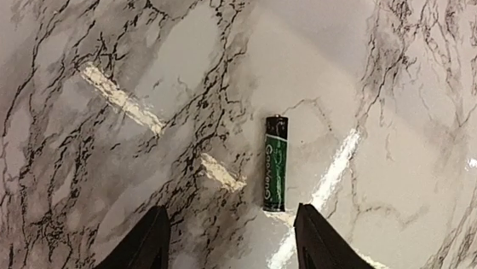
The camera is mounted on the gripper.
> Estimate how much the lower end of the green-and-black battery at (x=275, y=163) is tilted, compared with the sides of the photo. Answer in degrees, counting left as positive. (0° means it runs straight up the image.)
1
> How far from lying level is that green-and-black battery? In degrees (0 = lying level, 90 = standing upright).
2°
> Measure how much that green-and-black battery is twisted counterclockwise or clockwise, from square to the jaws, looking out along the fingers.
clockwise by 3°
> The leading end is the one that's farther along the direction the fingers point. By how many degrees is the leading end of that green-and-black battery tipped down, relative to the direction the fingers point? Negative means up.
-53
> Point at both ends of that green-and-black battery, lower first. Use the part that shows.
(x=274, y=211) and (x=276, y=115)
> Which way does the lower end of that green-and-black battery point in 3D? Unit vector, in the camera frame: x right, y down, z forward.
[-0.02, 1.00, -0.01]
